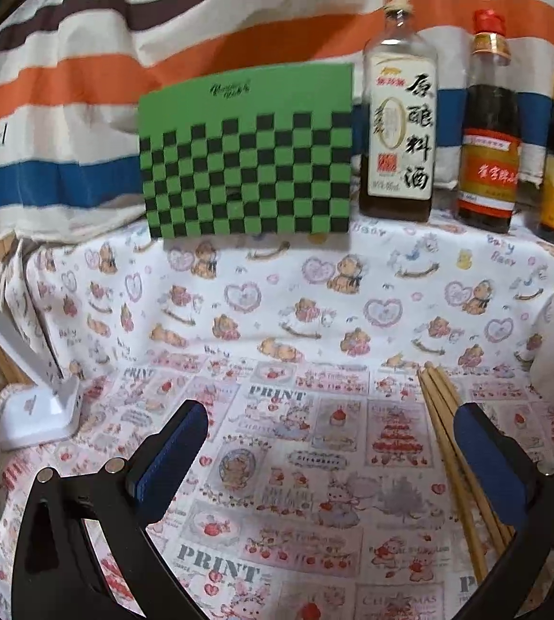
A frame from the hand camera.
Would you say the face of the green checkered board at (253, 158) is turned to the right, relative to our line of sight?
no
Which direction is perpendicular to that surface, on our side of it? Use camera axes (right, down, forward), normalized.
(-0.18, 0.53, -0.83)
